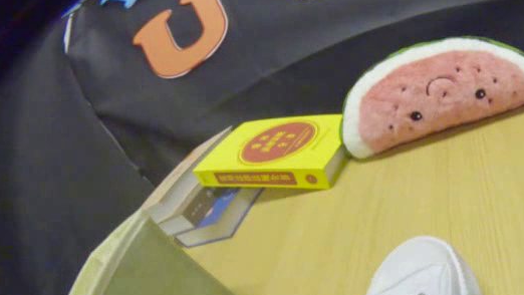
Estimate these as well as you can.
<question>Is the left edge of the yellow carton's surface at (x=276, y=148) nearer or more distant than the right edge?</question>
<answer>more distant</answer>
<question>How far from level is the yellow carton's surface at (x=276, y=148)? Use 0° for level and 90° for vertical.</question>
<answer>24 degrees</answer>
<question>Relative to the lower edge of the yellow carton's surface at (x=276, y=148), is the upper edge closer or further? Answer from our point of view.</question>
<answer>further</answer>
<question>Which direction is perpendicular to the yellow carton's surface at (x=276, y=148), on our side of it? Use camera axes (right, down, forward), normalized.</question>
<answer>(-0.35, -0.79, -0.50)</answer>
